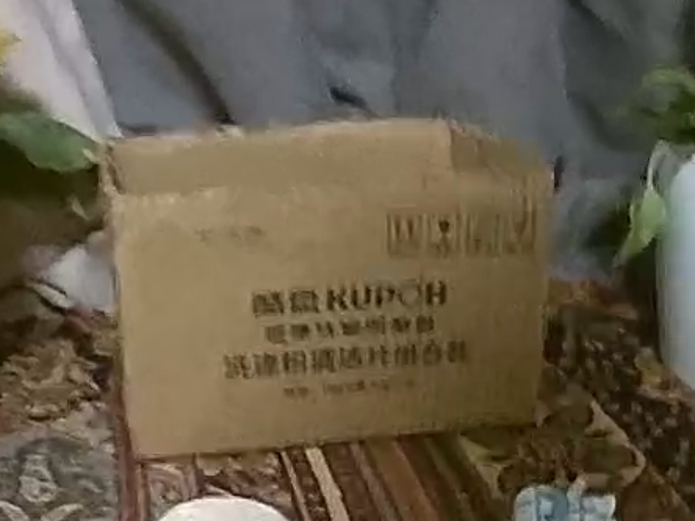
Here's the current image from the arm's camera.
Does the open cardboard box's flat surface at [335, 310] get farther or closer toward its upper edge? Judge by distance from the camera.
closer
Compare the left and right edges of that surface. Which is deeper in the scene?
right
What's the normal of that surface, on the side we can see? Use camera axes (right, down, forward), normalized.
x=0.22, y=0.35, z=-0.91
